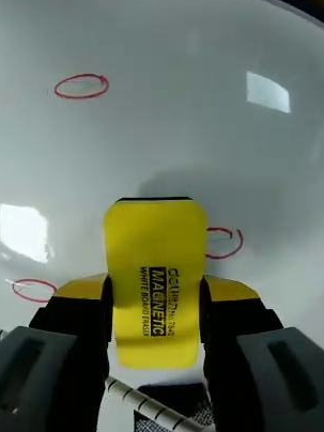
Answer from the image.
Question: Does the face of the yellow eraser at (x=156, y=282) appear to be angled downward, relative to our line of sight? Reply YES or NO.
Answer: YES

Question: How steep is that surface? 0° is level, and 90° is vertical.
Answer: 6°

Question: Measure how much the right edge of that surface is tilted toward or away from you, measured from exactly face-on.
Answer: 1° toward

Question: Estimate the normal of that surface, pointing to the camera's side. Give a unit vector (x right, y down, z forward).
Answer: (0.01, 0.13, -0.99)

